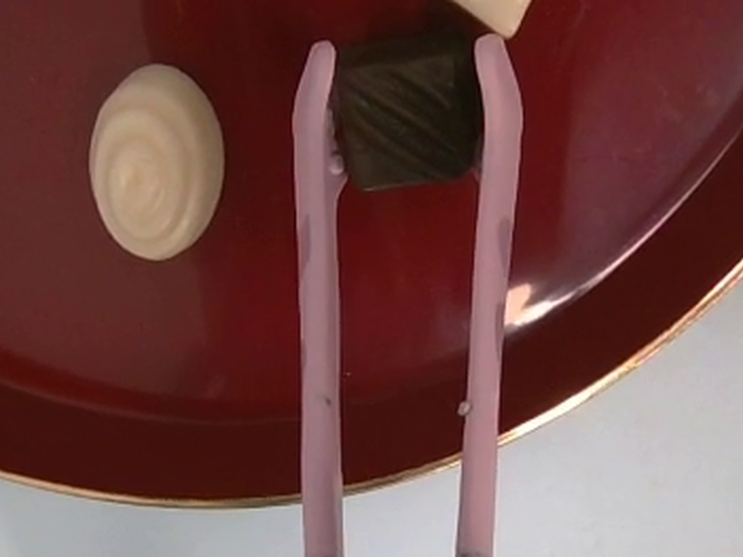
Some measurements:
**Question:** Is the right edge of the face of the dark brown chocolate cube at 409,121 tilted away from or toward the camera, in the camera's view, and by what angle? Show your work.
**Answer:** Normal (right, down, forward): (-0.11, 0.35, -0.93)
Result: Toward the camera by 4 degrees

